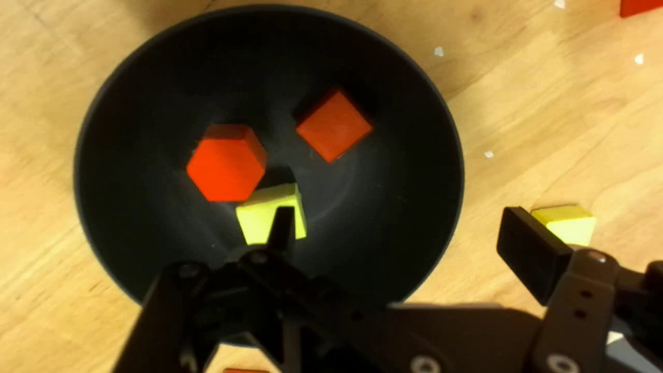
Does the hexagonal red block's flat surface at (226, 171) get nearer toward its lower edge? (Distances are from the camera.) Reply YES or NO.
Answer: NO
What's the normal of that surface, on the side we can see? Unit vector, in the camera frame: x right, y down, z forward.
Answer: x=0.16, y=0.40, z=-0.90
